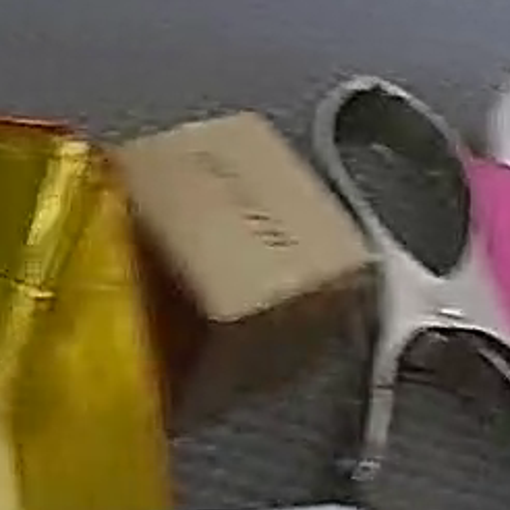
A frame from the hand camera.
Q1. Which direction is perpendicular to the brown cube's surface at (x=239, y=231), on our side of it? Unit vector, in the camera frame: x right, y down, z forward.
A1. (0.39, -0.60, -0.71)

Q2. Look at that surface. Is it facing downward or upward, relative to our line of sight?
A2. up

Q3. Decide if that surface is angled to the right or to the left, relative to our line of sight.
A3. right

